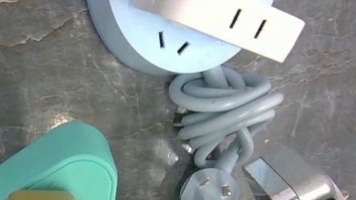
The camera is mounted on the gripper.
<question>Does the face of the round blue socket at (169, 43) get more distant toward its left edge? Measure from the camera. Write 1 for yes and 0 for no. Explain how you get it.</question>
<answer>Normal (right, down, forward): [0.49, 0.12, -0.86]
Result: 0</answer>
